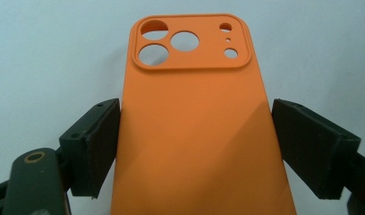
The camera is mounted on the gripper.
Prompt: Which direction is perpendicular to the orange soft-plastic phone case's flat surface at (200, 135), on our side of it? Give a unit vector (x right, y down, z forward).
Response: x=0.03, y=-0.38, z=-0.93

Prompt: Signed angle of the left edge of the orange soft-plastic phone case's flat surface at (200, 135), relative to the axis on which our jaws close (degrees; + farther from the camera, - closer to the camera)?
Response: 0

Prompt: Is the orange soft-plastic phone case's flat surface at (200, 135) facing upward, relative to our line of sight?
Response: yes

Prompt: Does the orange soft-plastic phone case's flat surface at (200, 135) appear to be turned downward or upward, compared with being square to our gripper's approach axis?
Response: up

